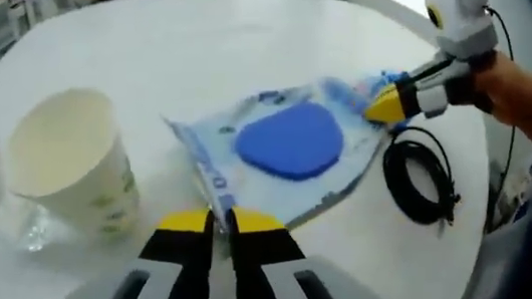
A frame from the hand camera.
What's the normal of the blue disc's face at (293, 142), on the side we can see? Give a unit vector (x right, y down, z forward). [0.18, -0.65, -0.74]
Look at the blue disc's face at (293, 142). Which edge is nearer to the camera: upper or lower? lower
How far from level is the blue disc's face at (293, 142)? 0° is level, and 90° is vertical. 1°
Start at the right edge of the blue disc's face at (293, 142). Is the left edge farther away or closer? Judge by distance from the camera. closer
